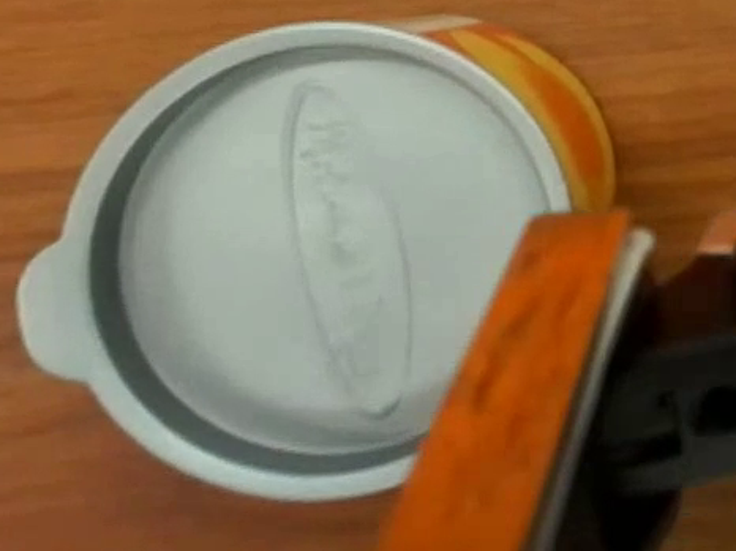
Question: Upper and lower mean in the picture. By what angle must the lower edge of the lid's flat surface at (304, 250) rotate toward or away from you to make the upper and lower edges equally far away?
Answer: turn it 15 degrees toward me

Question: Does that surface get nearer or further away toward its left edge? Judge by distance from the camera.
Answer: further away

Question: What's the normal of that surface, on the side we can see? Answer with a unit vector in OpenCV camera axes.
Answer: x=-0.41, y=0.26, z=-0.87

